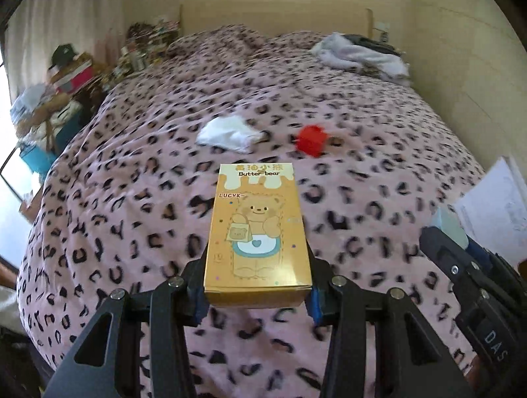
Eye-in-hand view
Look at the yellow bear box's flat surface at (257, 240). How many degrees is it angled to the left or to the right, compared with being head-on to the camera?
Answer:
0°
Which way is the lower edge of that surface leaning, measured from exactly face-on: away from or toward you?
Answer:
Toward
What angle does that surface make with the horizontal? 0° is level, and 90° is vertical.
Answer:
6°
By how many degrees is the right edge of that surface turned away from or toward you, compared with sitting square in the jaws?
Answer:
1° toward
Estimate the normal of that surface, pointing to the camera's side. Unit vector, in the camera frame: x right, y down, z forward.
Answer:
x=0.02, y=-0.62, z=-0.79
